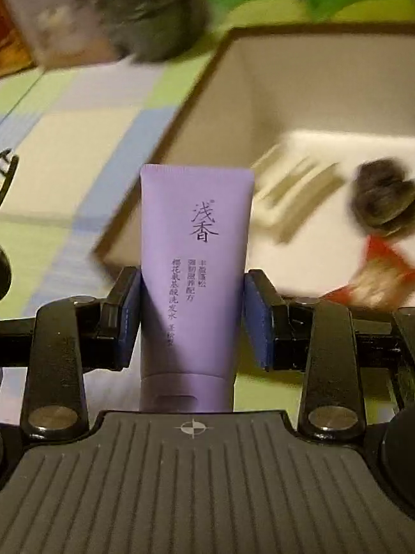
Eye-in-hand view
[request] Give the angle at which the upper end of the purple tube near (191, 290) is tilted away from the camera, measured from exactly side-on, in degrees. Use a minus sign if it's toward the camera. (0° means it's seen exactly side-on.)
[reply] -4
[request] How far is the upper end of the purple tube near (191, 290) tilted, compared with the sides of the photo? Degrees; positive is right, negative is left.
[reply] 1
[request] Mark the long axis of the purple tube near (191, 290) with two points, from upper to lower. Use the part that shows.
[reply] (194, 166) and (188, 413)
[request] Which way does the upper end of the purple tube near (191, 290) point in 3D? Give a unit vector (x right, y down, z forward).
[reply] (0.02, -1.00, -0.03)
